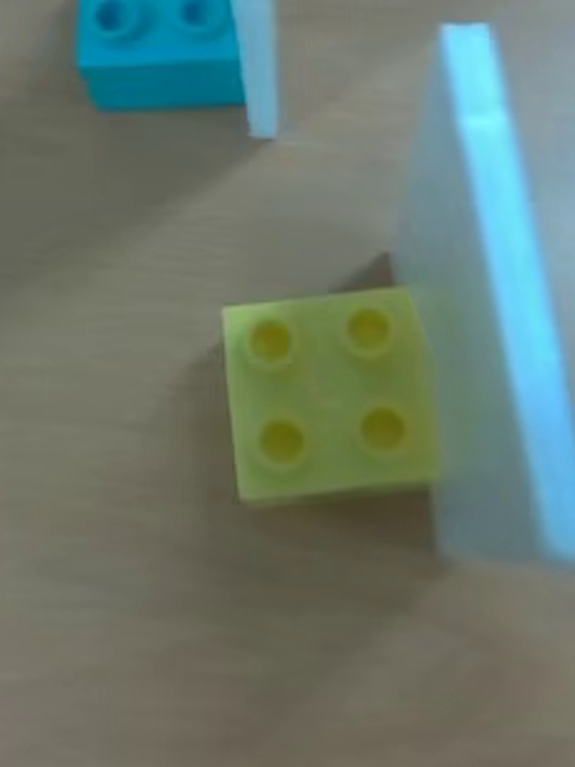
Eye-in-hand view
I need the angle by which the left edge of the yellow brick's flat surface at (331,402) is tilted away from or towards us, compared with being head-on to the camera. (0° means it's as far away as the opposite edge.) Towards by 3 degrees.
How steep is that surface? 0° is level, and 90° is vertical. 2 degrees.
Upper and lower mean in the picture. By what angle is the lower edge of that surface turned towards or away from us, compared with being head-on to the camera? Towards by 7 degrees.
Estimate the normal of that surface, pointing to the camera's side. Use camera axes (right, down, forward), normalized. [0.00, -0.13, -0.99]
